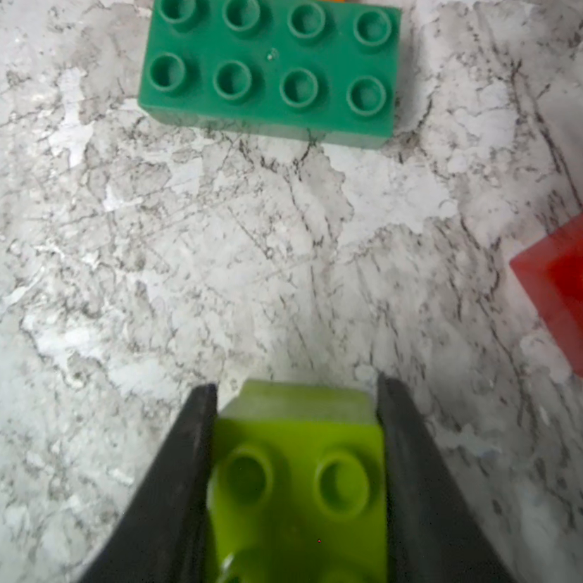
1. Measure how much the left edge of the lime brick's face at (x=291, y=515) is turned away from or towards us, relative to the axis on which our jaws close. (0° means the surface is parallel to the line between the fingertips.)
away by 2°
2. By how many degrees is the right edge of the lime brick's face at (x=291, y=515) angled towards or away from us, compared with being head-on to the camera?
towards by 2°
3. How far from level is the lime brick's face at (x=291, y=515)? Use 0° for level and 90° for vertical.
6°
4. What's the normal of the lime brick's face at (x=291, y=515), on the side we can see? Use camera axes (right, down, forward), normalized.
x=-0.03, y=0.00, z=-1.00
